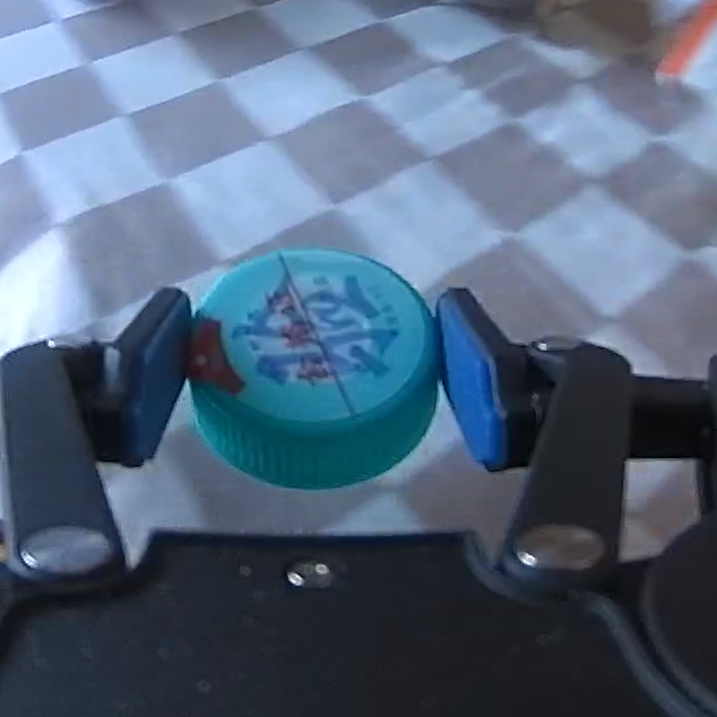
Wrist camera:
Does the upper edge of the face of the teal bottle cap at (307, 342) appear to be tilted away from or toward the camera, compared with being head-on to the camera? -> Away
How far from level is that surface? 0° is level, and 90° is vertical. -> 3°
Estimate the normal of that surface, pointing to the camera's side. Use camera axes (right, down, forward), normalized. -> x=0.02, y=-0.58, z=-0.81
